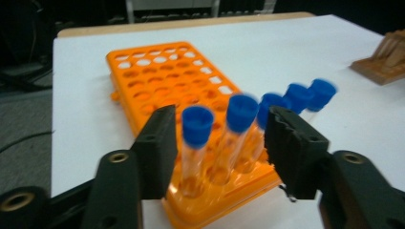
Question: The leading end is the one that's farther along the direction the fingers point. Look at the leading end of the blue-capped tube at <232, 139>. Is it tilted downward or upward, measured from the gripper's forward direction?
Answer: Down.

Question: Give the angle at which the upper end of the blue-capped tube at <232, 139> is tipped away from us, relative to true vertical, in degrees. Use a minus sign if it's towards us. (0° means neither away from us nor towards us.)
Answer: -1

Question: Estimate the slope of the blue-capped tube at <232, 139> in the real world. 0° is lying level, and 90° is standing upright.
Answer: 88°.

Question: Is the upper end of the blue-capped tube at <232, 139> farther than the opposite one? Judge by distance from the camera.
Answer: No.

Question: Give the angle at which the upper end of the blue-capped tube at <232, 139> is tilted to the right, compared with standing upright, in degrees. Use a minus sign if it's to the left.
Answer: 2

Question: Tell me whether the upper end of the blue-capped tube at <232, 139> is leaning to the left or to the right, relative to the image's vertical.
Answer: Right.

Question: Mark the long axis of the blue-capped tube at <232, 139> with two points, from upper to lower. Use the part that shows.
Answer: <248, 95> and <216, 184>

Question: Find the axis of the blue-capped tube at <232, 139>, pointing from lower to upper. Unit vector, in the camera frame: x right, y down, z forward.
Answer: [0.12, -0.70, -0.70]

